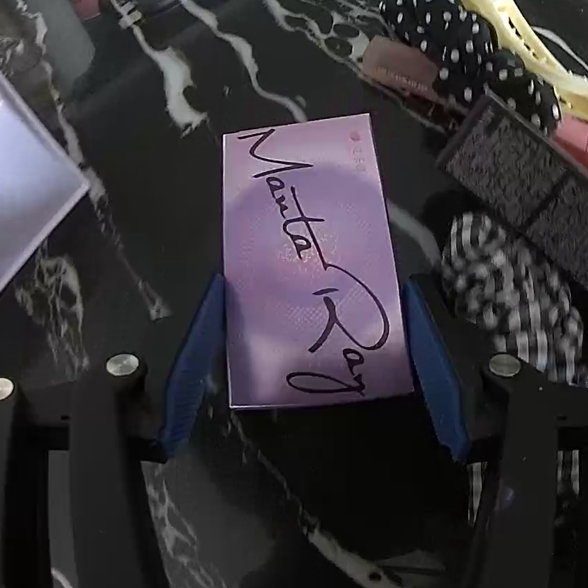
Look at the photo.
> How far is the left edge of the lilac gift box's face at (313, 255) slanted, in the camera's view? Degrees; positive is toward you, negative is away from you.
-6
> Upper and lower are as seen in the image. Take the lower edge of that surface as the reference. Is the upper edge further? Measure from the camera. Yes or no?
Yes.
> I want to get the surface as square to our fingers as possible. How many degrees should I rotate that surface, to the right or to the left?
Turn it right by 9°.
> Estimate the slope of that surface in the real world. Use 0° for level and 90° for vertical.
1°.
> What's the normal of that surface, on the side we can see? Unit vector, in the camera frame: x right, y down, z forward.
[-0.14, -0.20, -0.97]
